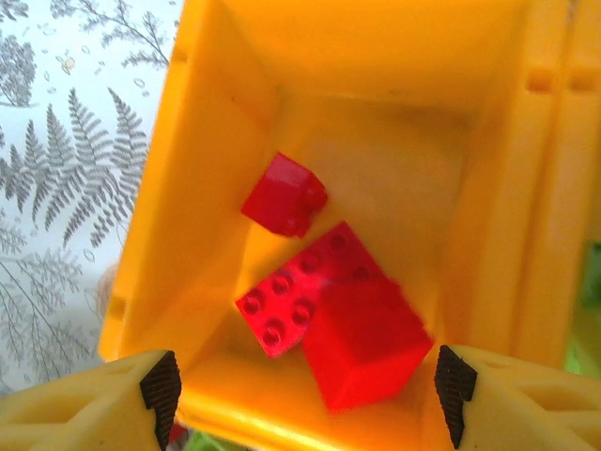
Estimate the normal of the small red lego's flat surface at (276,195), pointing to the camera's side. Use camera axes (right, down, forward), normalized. [-0.25, -0.10, -0.96]
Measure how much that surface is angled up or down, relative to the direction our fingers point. up by 31 degrees
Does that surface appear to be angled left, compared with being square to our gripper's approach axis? yes
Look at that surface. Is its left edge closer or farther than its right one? farther
